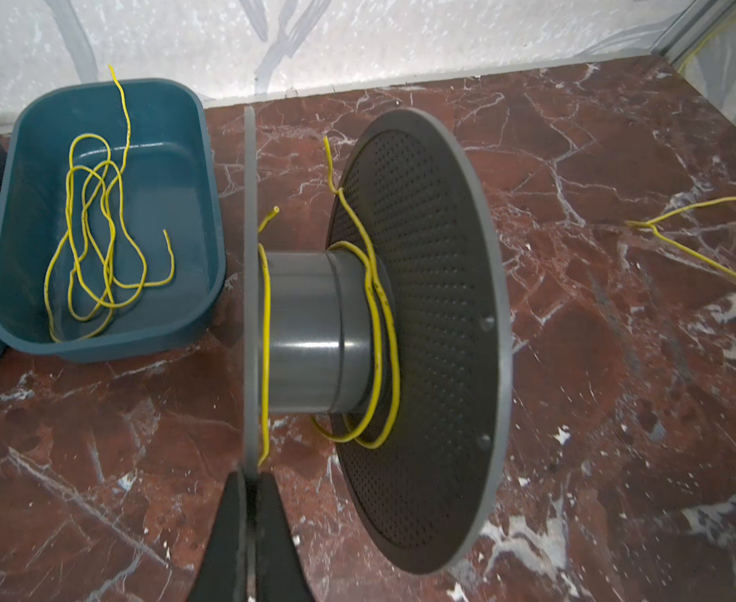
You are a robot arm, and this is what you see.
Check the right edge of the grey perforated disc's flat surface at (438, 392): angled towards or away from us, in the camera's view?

Towards

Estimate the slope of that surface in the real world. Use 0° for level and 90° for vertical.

82°

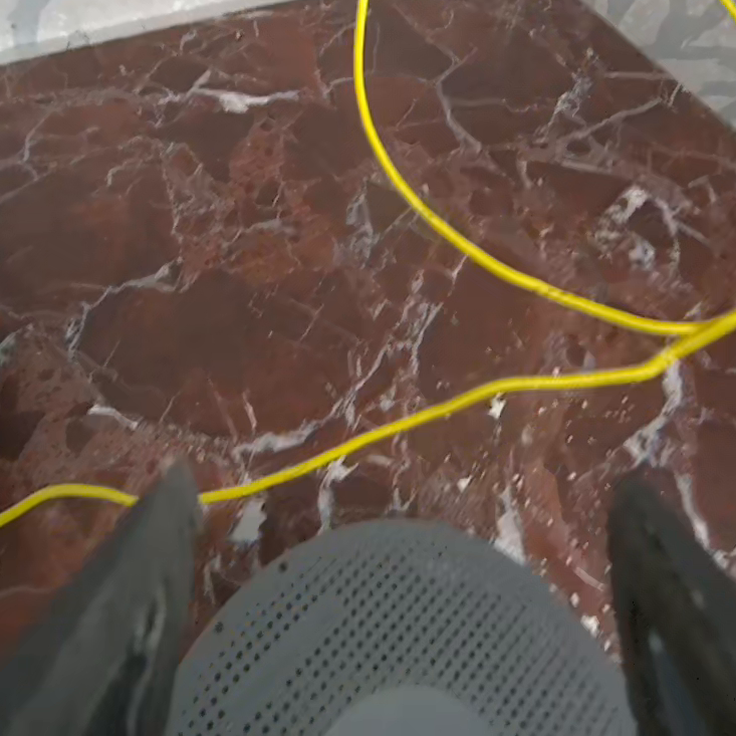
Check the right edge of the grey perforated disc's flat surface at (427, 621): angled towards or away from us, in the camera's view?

Away

